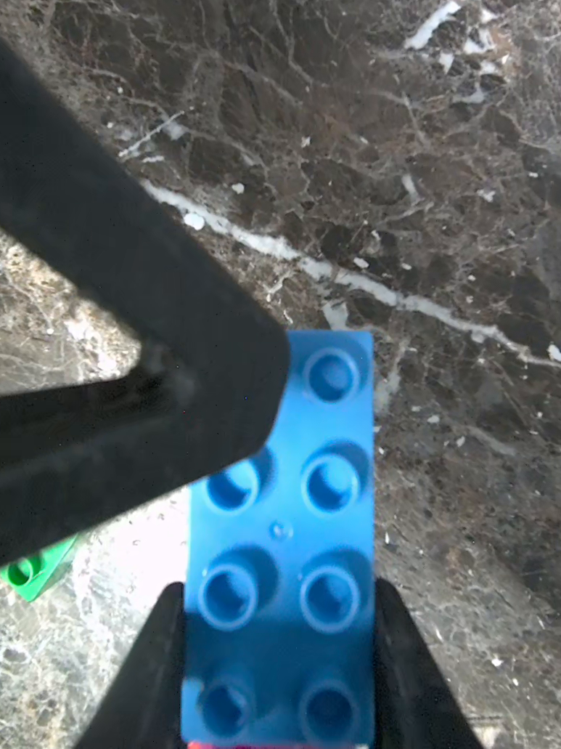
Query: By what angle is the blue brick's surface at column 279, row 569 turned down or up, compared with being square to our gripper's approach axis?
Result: up by 32°
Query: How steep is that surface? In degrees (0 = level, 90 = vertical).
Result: 5°
